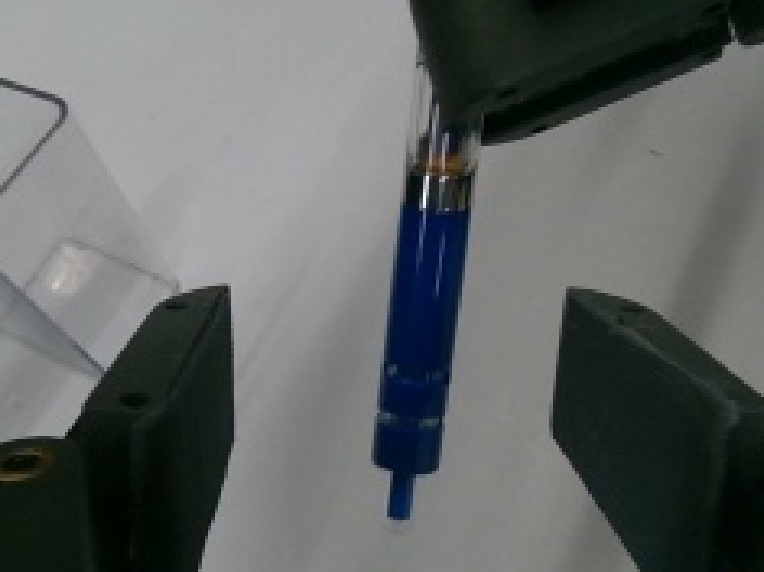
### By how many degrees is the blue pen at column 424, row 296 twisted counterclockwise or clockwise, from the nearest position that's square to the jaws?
CW by 6°

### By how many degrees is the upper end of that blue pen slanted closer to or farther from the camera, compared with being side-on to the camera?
closer by 4°

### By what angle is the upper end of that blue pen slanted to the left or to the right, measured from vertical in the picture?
right by 7°

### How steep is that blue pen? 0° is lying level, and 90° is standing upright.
32°

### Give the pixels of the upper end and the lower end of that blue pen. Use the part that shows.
column 451, row 65 and column 399, row 519

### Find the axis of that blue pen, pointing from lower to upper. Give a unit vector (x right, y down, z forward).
x=0.11, y=-0.99, z=-0.05

